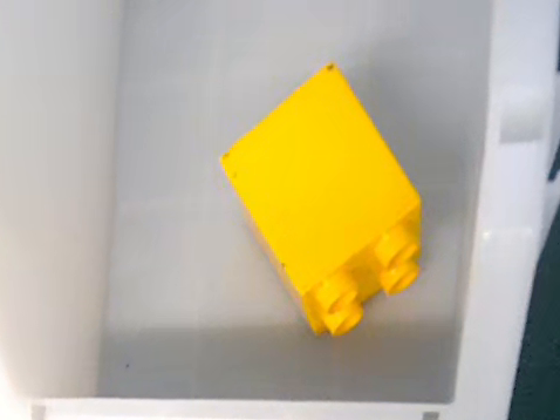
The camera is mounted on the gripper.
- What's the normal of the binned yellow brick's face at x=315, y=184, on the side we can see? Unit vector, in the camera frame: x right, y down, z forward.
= (-0.12, -0.39, -0.91)
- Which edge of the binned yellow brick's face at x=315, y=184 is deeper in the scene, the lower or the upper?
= the upper edge
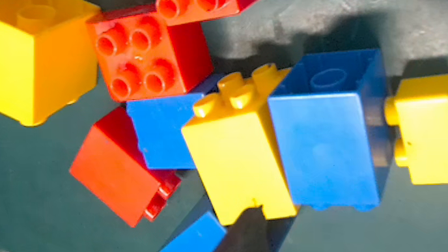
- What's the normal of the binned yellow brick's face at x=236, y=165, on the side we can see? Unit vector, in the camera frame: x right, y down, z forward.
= (-0.44, 0.51, -0.74)
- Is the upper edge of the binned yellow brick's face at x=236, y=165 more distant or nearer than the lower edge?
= nearer
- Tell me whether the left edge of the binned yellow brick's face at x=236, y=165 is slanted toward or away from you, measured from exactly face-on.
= away from me
